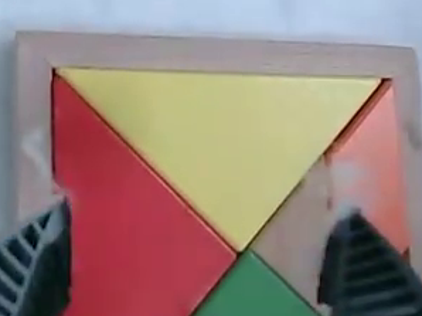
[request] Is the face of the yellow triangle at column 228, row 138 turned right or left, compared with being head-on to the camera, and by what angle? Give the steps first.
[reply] Normal (right, down, forward): [0.36, -0.10, -0.93]
Result: 23° right
